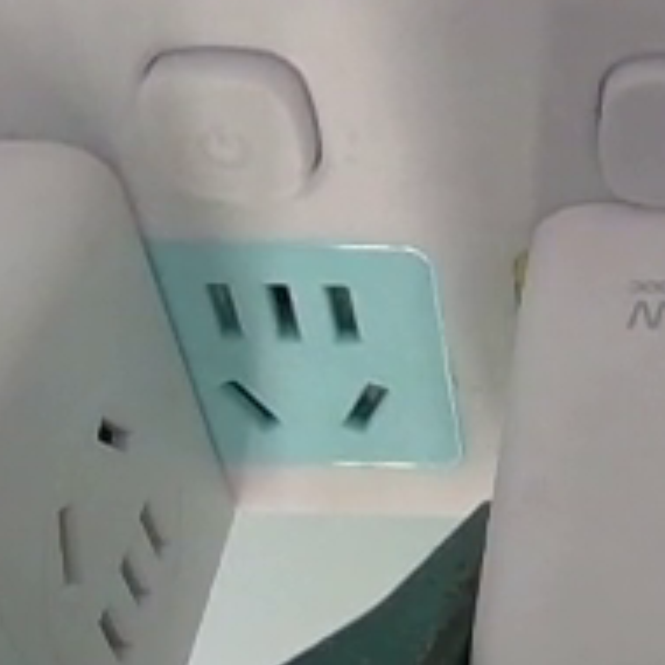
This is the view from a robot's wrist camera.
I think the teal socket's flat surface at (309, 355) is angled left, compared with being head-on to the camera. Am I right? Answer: Yes.
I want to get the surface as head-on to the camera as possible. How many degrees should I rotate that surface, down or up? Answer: Turn it 45° up.
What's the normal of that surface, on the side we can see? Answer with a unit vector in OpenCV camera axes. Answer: (-0.21, 0.68, -0.70)
